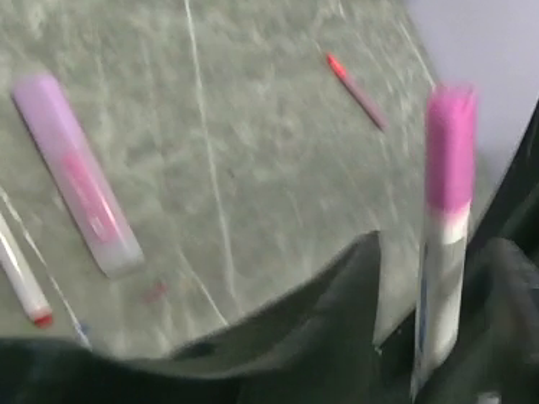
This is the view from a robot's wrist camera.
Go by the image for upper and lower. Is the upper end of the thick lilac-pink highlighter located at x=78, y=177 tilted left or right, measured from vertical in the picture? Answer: Left.
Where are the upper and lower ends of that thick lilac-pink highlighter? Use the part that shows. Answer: x=27, y=77 and x=126, y=269
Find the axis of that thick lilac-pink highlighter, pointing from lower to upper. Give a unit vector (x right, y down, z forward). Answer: x=-0.43, y=-0.90, z=0.05
